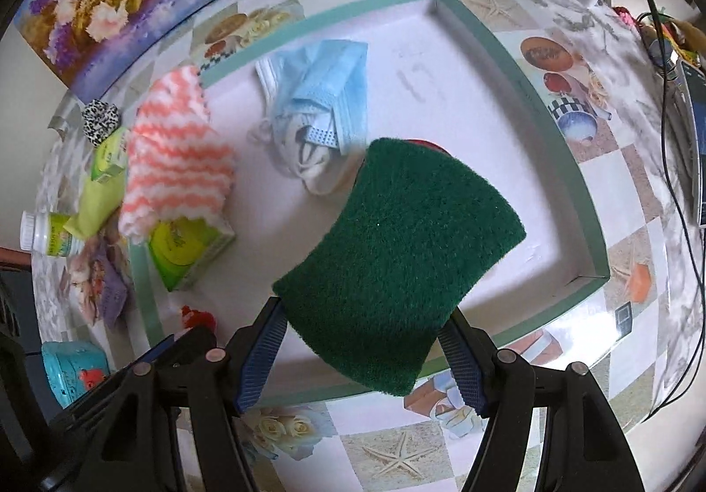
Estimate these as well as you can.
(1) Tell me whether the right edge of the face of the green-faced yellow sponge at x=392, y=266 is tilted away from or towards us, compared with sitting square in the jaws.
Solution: towards
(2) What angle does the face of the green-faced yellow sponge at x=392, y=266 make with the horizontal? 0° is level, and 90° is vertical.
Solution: 7 degrees
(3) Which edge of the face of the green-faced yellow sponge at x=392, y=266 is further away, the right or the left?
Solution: left
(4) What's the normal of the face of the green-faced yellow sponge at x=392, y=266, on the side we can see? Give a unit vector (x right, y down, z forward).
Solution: [-0.31, -0.08, -0.95]
